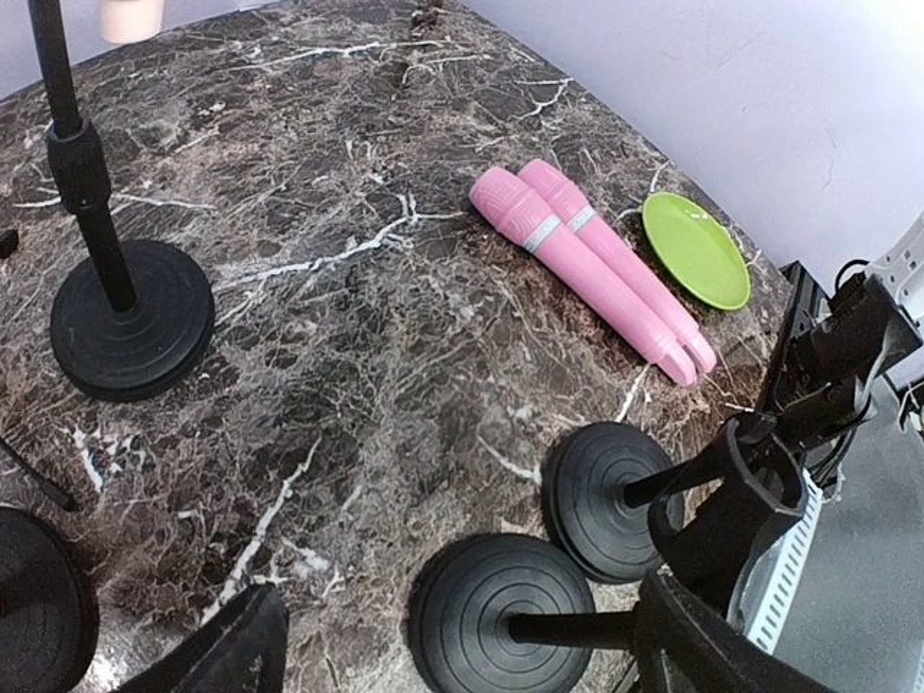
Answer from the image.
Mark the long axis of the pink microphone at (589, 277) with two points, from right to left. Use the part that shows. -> (694, 382) and (478, 178)
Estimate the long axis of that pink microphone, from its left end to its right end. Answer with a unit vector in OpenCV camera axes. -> [0.74, 0.68, -0.01]
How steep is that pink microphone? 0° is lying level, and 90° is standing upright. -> 4°
